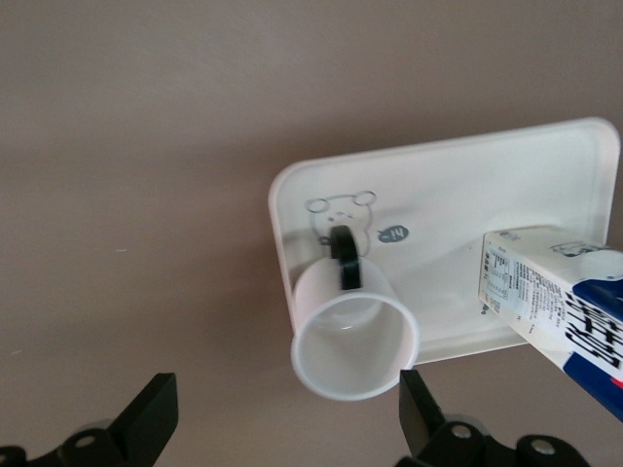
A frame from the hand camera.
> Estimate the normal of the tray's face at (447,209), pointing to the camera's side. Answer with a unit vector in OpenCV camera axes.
x=0.09, y=0.34, z=-0.94
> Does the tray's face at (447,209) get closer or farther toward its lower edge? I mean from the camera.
Farther.
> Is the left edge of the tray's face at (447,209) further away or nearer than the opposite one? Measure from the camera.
Nearer.
